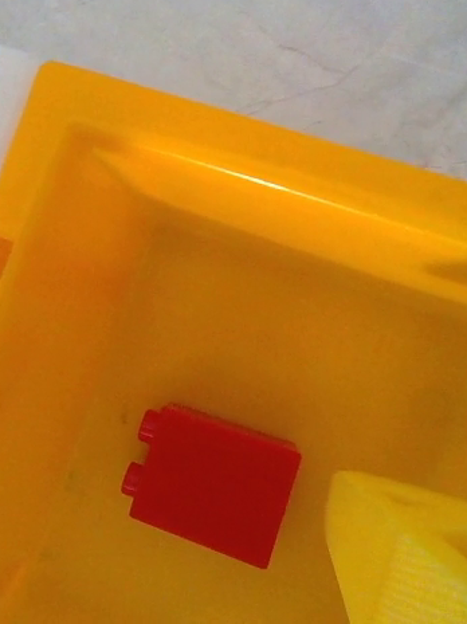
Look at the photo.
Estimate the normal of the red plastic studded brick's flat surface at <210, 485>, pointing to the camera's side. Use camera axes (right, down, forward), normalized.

x=0.04, y=-0.01, z=-1.00

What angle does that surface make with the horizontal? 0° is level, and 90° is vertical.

4°

